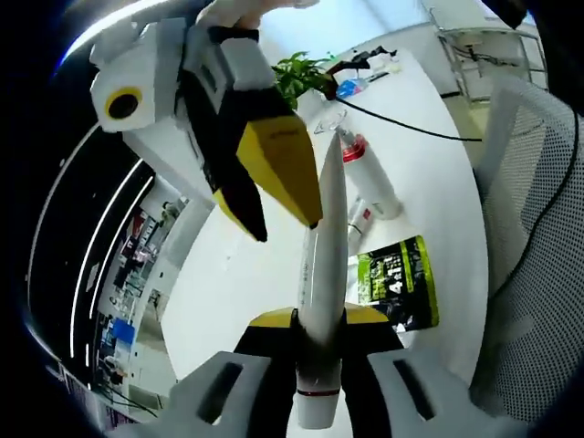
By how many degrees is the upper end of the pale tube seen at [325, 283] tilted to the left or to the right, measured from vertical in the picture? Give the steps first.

Ends: upper [334, 133]; lower [309, 428]
Result: right by 5°

